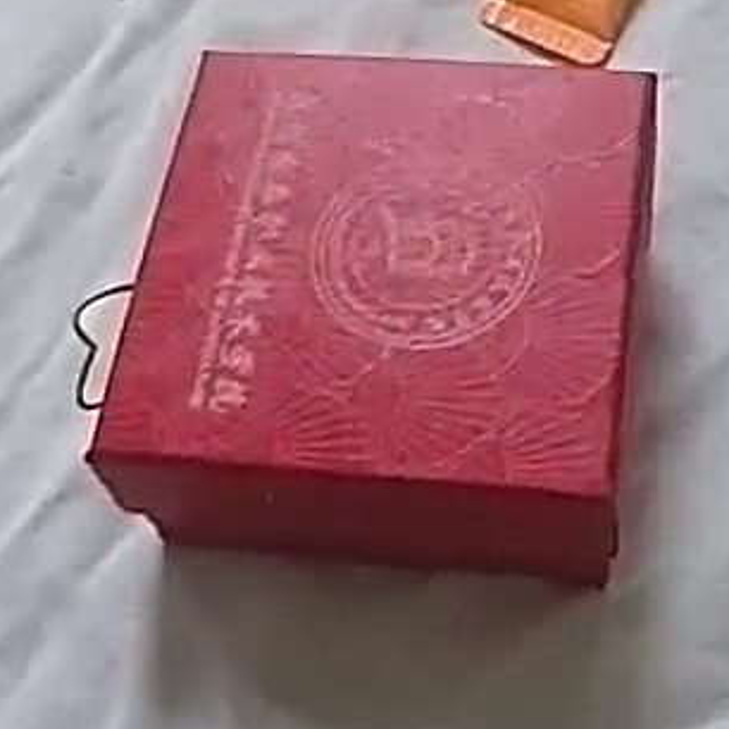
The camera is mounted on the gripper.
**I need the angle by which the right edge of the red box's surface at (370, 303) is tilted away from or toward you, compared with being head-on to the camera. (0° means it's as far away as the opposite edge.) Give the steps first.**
Normal (right, down, forward): (-0.15, -0.47, -0.87)
Result: 9 degrees toward me

